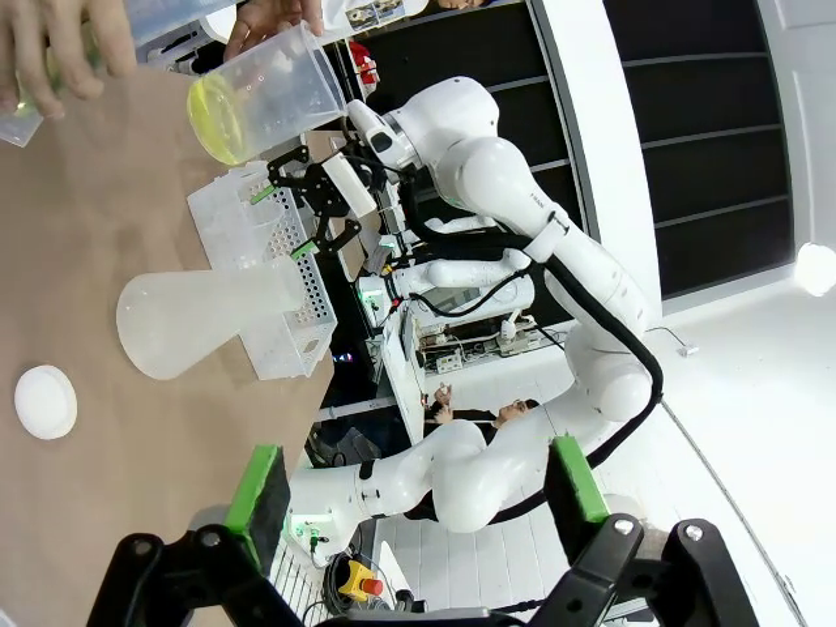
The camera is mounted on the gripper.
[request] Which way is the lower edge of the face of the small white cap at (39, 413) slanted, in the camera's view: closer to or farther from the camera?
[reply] Closer.
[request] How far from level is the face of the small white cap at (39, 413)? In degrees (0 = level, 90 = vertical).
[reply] 1°.
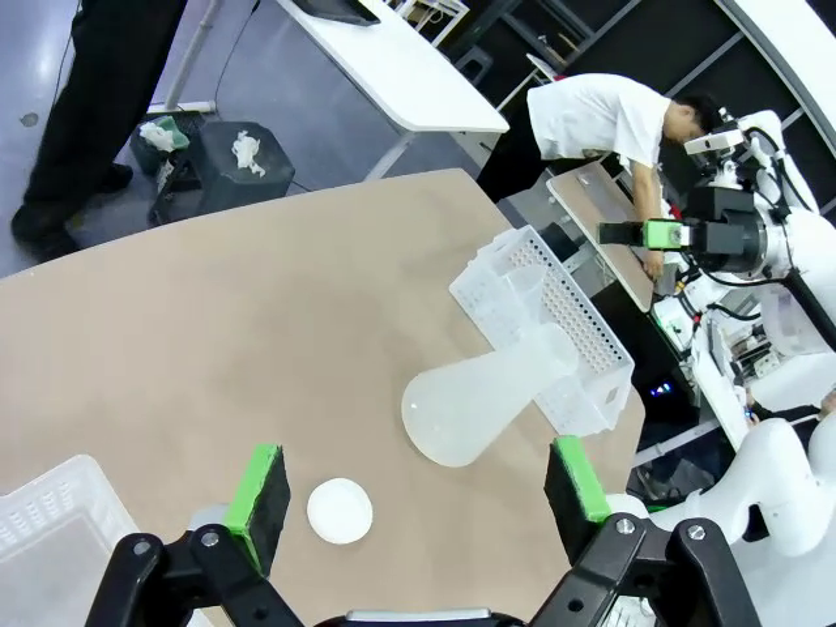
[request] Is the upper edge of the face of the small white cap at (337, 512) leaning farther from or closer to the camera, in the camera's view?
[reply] Farther.
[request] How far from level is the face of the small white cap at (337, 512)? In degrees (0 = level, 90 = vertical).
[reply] 2°.
